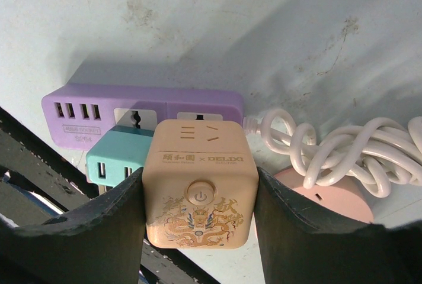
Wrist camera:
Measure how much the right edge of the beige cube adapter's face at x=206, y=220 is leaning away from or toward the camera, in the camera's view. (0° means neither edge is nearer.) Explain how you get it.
Normal (right, down, forward): (0.07, 0.36, -0.93)
Result: 4 degrees away
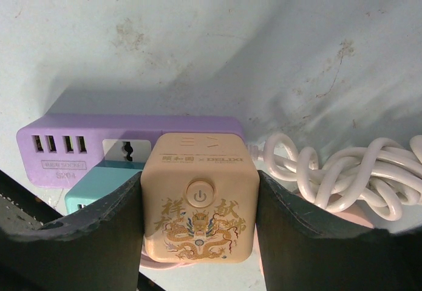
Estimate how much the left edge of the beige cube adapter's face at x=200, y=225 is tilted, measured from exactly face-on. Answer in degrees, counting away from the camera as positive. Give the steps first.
Normal (right, down, forward): (0.05, 0.23, -0.97)
Result: -1
